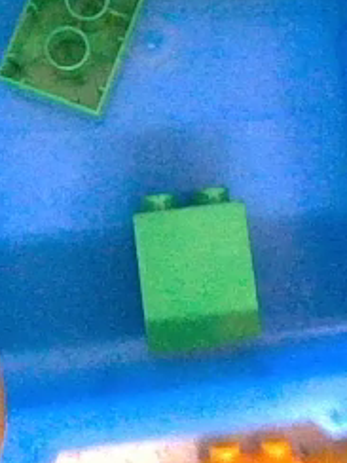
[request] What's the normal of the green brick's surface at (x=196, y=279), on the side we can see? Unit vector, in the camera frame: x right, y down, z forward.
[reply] [0.05, 0.02, -1.00]
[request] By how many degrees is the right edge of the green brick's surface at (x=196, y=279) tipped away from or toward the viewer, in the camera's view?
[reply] 5 degrees away
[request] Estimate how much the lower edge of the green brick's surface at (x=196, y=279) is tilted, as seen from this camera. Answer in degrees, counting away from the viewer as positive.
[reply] 5
